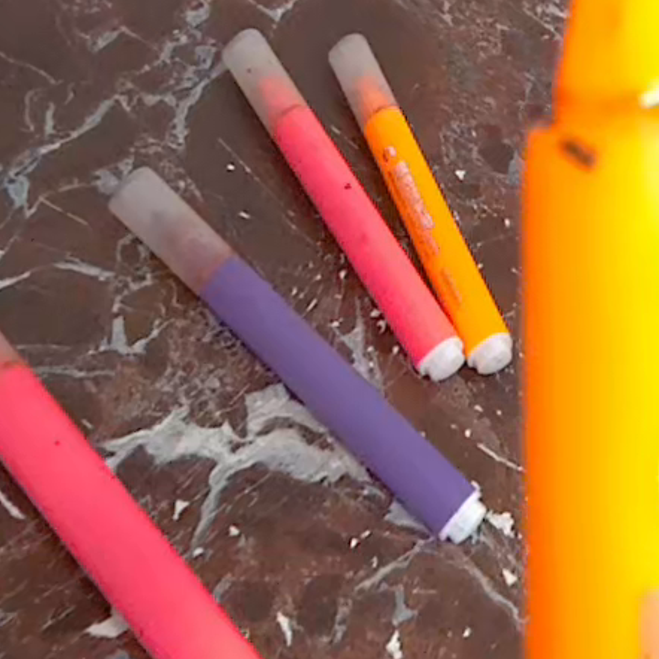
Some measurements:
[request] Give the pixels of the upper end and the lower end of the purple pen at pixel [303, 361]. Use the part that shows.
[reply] [123, 180] and [473, 531]
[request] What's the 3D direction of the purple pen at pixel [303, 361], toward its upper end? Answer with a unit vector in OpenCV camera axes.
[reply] x=-0.69, y=-0.67, z=0.26
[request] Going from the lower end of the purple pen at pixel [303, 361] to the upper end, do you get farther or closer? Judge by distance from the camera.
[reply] farther
